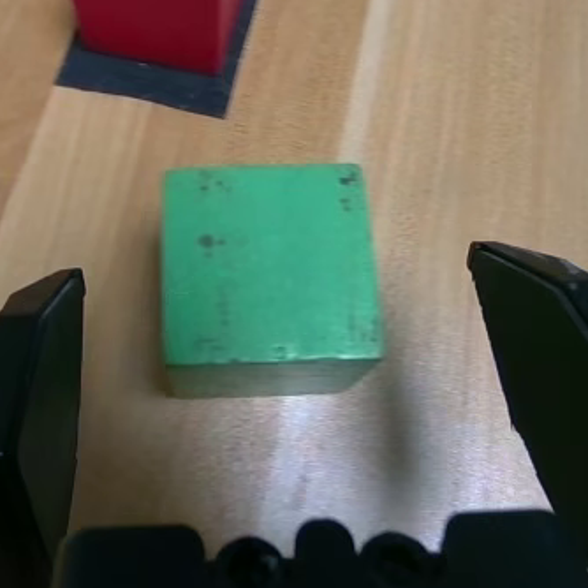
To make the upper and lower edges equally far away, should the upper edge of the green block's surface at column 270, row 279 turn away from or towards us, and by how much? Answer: Turn it 17 degrees towards us.
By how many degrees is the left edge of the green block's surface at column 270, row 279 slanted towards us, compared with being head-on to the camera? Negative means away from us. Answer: 5
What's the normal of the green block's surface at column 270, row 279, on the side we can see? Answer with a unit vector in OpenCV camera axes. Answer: [0.12, -0.28, -0.95]
